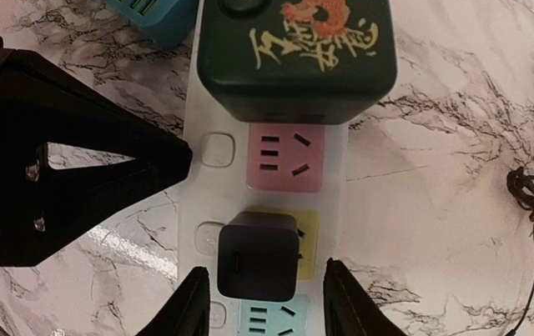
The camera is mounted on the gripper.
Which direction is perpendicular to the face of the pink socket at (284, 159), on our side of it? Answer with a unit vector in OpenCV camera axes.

x=-0.05, y=0.02, z=-1.00

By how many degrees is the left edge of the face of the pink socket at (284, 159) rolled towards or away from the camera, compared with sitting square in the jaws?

4 degrees away

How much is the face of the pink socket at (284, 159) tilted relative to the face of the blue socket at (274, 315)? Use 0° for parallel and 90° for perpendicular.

0 degrees

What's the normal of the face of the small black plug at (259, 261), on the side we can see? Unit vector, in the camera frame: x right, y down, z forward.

x=-0.08, y=-0.02, z=-1.00

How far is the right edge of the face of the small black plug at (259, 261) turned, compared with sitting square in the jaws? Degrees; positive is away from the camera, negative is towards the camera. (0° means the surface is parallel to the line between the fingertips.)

-6

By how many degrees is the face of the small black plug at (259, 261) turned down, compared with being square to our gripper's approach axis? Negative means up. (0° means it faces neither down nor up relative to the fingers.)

-34

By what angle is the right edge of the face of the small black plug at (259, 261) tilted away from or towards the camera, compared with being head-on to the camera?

7 degrees towards

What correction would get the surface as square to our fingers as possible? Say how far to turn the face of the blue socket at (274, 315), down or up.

turn it 32 degrees down

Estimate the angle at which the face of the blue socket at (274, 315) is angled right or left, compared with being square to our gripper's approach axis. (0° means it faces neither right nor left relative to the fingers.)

5 degrees left

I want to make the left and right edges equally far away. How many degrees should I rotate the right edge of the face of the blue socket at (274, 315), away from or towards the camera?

turn it 2 degrees away from the camera

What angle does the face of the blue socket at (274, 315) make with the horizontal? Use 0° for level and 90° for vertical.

1 degree

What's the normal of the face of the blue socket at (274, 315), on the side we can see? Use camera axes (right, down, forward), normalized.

x=-0.05, y=0.01, z=-1.00

